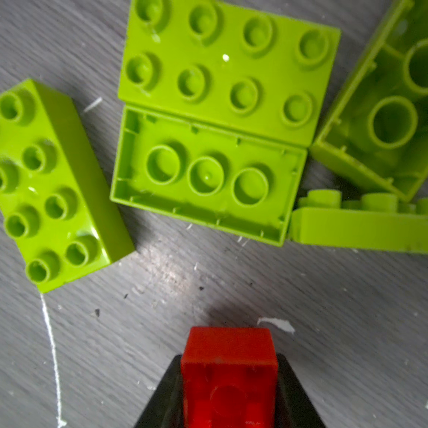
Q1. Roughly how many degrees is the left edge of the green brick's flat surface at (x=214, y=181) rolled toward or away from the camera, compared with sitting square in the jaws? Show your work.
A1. Normal (right, down, forward): [-0.15, 0.07, -0.99]
Line between the fingertips: [1.00, 0.00, -0.06]
Result: Away by 5°

